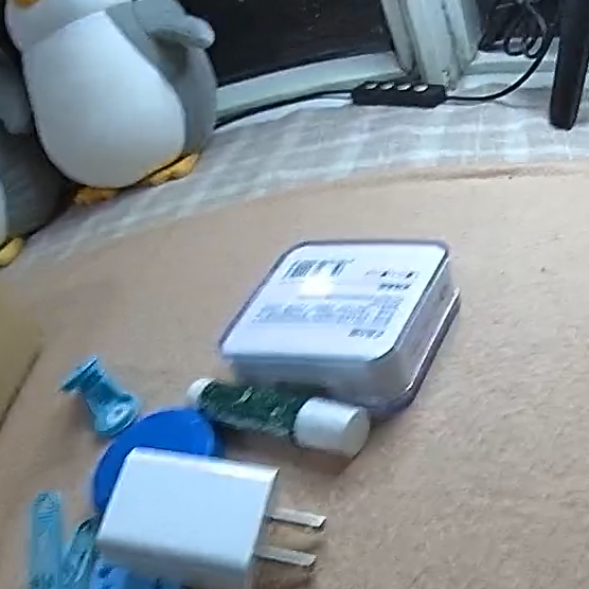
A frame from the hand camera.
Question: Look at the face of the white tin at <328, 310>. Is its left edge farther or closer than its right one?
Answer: farther

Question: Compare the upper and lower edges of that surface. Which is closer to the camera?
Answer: lower

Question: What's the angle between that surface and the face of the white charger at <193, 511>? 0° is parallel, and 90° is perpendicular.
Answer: 21°

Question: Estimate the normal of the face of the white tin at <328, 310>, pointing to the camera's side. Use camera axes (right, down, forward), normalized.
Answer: [-0.34, -0.76, -0.55]

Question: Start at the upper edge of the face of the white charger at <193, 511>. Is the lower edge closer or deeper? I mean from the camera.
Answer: closer

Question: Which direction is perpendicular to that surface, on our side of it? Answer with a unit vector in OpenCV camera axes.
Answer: [-0.02, -0.70, -0.71]

